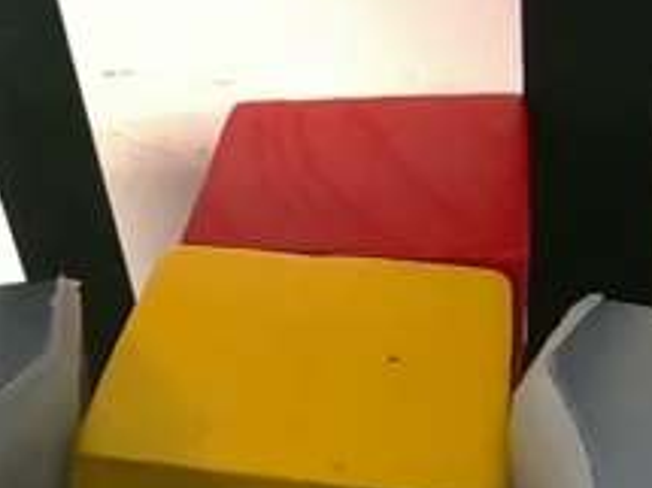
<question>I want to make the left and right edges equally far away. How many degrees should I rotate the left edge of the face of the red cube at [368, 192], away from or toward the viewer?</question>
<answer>Turn it 2° toward the viewer.</answer>
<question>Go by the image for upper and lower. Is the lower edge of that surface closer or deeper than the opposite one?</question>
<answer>Closer.</answer>
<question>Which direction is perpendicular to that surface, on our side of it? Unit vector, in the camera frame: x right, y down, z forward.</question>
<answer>(-0.03, -0.85, -0.52)</answer>
